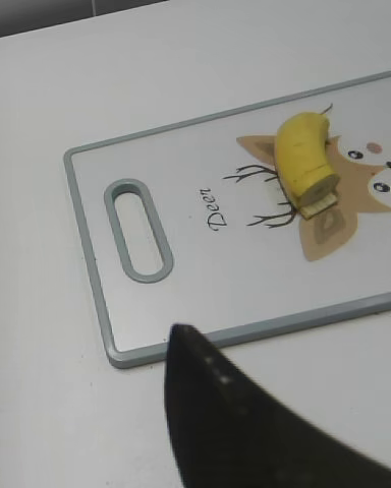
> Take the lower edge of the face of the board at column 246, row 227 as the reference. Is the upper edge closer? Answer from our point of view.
No.
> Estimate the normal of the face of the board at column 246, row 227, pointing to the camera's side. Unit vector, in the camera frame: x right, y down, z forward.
(0.04, -0.57, -0.82)
